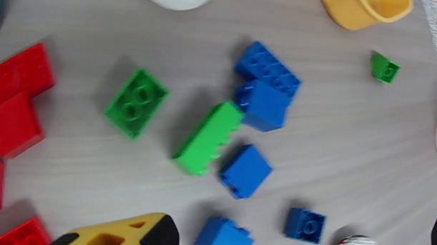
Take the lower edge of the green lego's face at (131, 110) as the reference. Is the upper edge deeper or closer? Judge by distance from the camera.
deeper
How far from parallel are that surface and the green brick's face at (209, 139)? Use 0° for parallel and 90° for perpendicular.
3 degrees
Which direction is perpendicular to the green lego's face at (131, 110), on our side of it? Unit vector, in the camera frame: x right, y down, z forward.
[0.46, -0.19, -0.87]
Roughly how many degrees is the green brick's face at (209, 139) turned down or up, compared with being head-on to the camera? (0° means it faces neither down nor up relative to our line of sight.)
6 degrees up
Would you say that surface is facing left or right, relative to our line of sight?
right
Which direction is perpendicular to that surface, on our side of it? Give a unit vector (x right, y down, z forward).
[0.44, -0.14, -0.89]
